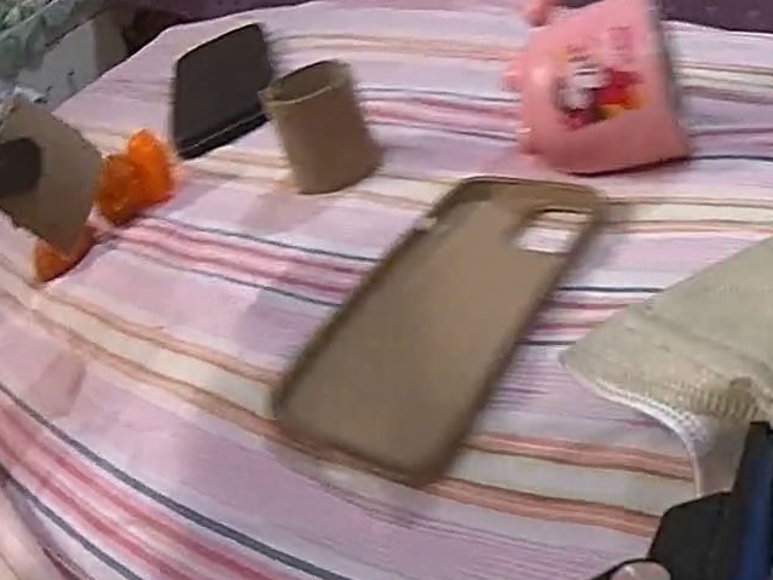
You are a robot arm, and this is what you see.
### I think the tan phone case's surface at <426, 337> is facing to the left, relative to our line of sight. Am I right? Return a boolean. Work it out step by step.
Normal (right, down, forward): x=-0.28, y=-0.77, z=-0.57
Result: True

